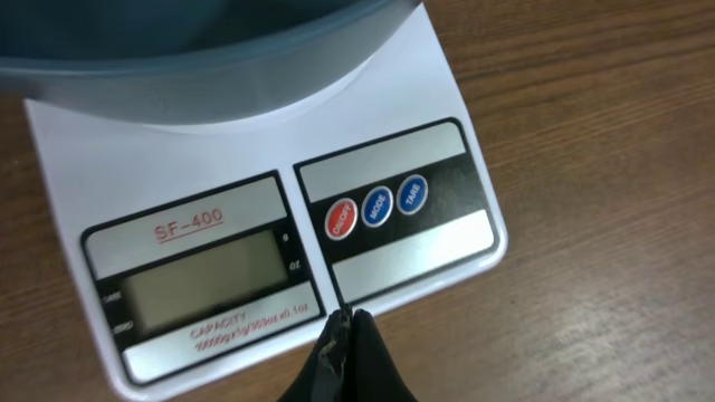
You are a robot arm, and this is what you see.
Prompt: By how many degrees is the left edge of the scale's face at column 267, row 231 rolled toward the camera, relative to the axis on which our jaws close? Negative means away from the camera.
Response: 10

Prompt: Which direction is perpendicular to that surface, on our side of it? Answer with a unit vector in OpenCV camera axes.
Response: x=0.17, y=-0.06, z=-0.98

